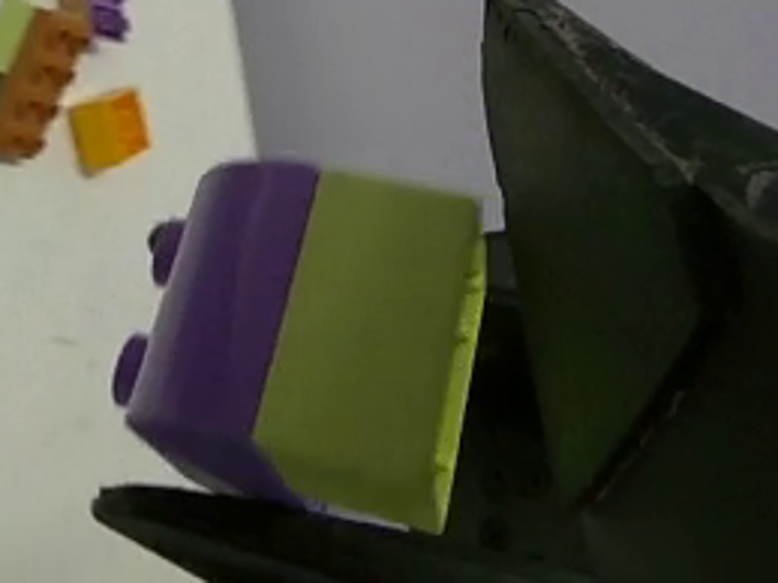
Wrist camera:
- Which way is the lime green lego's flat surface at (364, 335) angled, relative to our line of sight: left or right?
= Left.
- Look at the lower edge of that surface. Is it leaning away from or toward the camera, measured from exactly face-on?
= Toward.
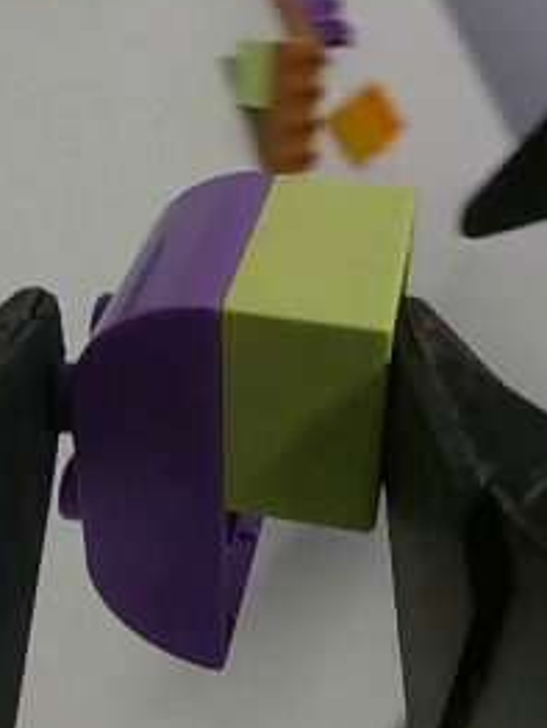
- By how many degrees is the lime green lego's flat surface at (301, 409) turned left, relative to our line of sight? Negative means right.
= 7
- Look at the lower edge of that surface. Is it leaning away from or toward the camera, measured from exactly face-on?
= Away.
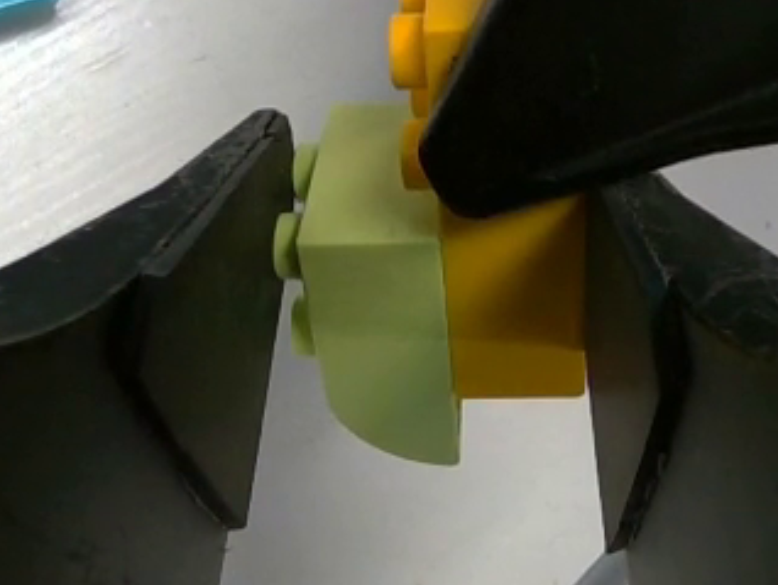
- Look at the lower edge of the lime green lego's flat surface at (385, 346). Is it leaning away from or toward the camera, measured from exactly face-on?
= Away.
